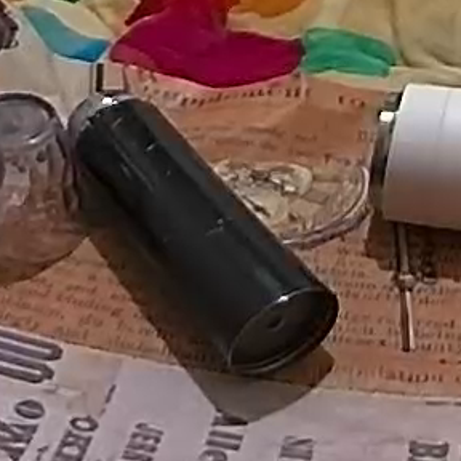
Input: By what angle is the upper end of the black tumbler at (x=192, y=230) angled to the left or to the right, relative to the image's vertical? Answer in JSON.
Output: {"direction": "left", "degrees": 37}
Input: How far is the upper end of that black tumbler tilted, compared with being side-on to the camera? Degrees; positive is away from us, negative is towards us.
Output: 39
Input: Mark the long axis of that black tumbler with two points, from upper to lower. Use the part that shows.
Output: (x=94, y=94) and (x=294, y=360)
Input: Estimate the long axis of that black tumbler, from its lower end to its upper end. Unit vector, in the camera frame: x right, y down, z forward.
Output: [-0.49, -0.64, 0.59]
